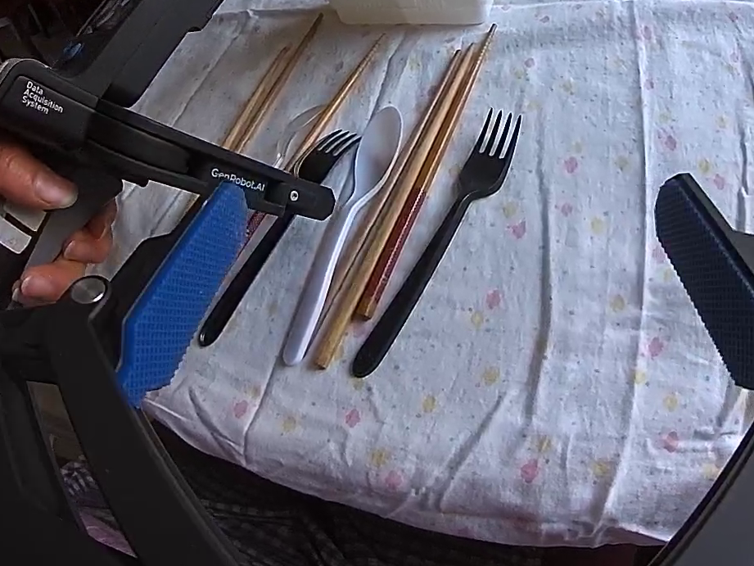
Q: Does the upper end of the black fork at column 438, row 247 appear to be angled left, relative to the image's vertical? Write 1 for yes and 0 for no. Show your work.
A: Ends: upper column 516, row 114; lower column 355, row 376
Result: 0
